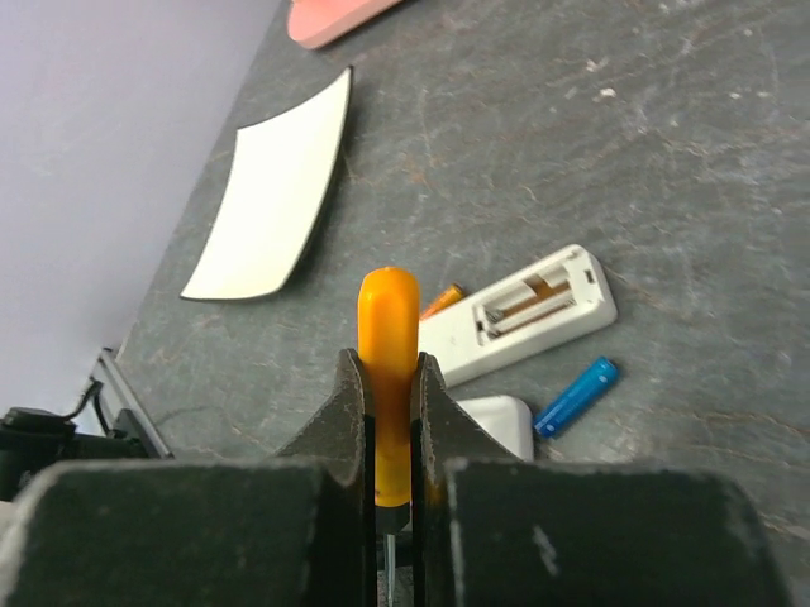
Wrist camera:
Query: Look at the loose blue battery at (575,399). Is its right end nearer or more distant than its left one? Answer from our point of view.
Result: nearer
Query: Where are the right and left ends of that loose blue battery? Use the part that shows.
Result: (614,363) and (537,435)
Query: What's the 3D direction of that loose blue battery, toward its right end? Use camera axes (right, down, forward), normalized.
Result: x=0.63, y=-0.73, z=-0.26
